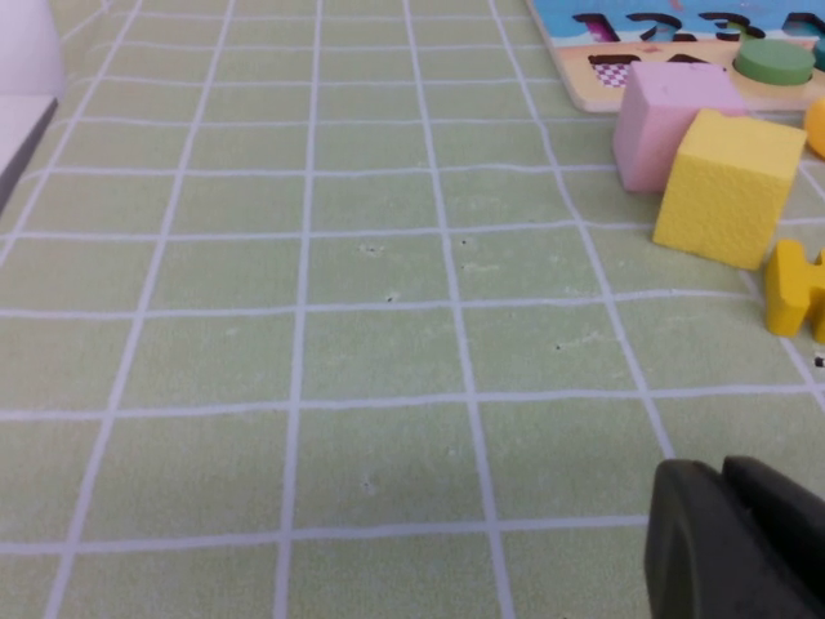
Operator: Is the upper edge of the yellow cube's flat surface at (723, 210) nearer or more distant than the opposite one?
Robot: nearer
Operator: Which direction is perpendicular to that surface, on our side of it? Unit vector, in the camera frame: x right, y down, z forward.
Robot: x=-0.46, y=0.57, z=-0.68
